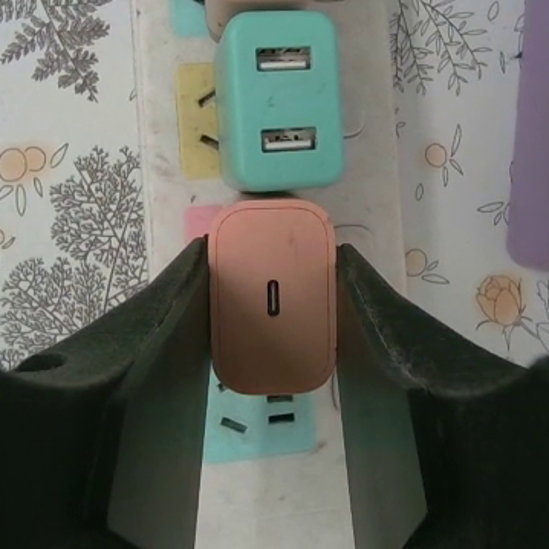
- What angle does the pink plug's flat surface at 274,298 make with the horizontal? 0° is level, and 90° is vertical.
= 3 deg.
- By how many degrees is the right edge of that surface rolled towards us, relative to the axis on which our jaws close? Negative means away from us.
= -6
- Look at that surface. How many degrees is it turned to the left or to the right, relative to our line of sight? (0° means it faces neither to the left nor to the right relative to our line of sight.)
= To the right by 6 deg.
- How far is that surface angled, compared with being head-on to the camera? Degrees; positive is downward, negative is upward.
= 14
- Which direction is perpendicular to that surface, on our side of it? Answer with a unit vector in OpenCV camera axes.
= (0.10, 0.20, -0.97)
